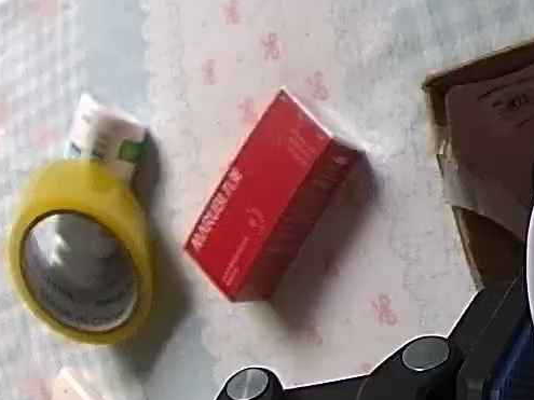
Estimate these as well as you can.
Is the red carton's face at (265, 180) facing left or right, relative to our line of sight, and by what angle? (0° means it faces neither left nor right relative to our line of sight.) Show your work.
Normal (right, down, forward): [-0.49, -0.08, -0.87]
Result: Left by 29°.
